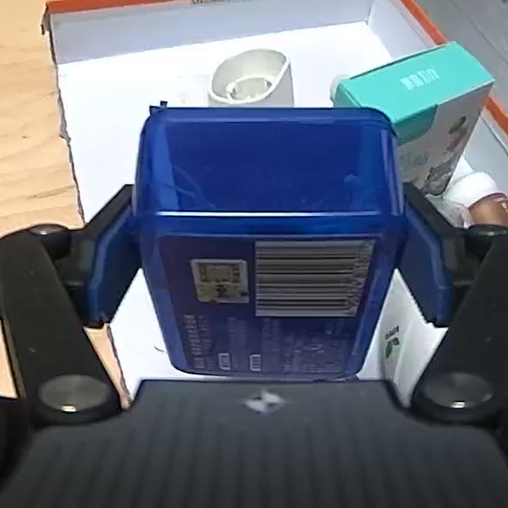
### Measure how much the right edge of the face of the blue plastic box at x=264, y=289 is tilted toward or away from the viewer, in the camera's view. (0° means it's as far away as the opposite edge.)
Toward by 3 degrees

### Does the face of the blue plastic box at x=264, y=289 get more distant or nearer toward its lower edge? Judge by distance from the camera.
More distant

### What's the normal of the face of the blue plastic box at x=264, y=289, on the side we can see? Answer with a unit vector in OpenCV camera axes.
[-0.04, 0.79, -0.61]

